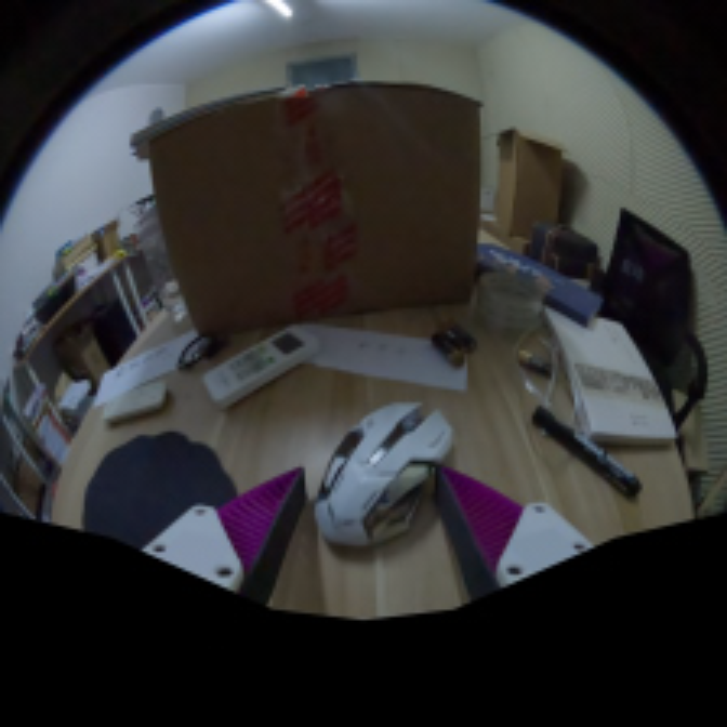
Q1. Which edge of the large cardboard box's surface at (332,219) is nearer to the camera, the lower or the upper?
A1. Upper.

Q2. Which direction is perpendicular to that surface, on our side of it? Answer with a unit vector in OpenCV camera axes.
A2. (0.15, 0.64, -0.75)

